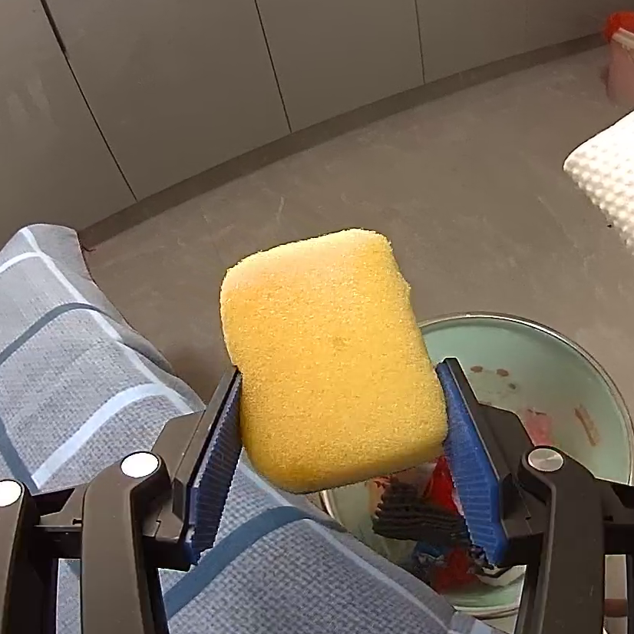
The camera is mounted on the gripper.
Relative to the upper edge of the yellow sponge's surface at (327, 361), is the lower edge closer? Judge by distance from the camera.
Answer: Yes.
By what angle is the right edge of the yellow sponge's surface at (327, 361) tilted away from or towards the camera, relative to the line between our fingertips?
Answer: Towards by 4 degrees.
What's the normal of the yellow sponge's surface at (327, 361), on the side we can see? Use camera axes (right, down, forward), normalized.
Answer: [-0.09, -0.46, -0.88]
